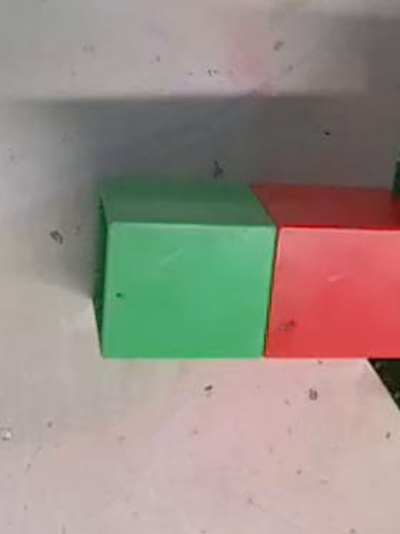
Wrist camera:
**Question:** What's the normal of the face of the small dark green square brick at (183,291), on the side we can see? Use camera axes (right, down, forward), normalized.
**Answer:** [0.13, 0.36, -0.92]

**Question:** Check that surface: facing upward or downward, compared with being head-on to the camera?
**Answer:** Down

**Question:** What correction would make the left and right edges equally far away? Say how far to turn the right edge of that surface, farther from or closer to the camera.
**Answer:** Turn it closer to the camera by 7 deg

